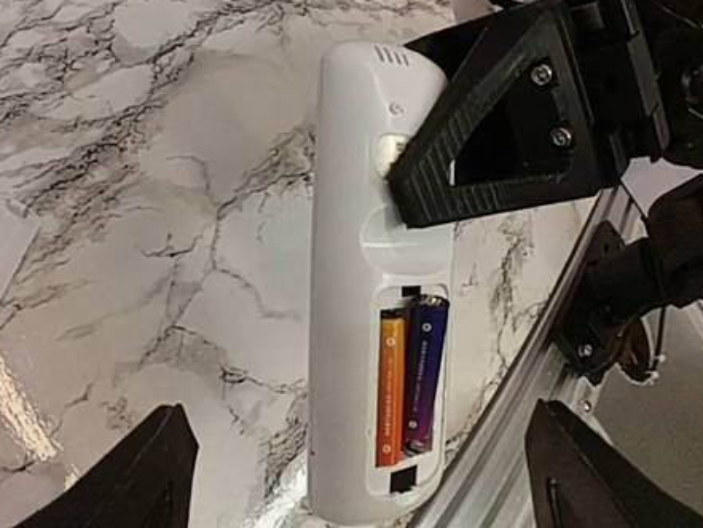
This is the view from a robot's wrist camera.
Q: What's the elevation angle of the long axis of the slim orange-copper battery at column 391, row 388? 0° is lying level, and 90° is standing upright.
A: 27 degrees
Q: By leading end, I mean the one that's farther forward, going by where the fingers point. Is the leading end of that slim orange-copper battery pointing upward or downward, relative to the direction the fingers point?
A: up
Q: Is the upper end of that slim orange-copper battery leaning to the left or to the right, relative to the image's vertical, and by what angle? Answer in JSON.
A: {"direction": "right", "degrees": 2}
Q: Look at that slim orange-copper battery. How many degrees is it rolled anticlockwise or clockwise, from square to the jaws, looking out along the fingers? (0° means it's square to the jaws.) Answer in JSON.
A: {"direction": "clockwise", "degrees": 3}
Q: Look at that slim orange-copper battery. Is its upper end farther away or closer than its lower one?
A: closer
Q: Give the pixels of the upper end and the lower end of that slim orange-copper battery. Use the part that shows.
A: column 393, row 310 and column 387, row 466
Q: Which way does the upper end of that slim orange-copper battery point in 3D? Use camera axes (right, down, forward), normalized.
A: [0.02, -1.00, -0.09]
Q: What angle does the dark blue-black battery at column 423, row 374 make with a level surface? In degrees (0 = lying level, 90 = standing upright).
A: 28 degrees
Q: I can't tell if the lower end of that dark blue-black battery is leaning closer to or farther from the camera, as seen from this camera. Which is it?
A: farther
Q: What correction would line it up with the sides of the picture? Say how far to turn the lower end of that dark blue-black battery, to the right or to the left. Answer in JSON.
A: {"turn": "right", "degrees": 5}
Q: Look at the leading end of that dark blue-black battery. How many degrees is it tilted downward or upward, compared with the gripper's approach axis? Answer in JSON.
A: {"direction": "up", "degrees": 60}
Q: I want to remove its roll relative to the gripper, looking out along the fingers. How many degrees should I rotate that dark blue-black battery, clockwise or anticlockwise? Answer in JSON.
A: {"turn": "anticlockwise", "degrees": 6}
